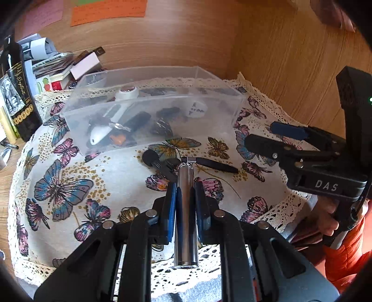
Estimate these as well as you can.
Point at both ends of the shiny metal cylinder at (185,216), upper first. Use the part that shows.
(185,162) and (185,268)
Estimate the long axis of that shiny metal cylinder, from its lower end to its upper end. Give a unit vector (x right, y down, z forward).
x=0.00, y=-0.61, z=0.79
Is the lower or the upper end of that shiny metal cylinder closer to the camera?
lower
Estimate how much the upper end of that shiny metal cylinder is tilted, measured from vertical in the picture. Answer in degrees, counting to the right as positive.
0
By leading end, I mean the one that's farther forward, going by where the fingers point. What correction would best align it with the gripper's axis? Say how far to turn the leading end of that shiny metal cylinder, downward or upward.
turn it 22° down
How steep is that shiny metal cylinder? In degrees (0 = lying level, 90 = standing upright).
9°
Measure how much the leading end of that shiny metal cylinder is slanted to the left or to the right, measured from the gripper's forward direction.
0°
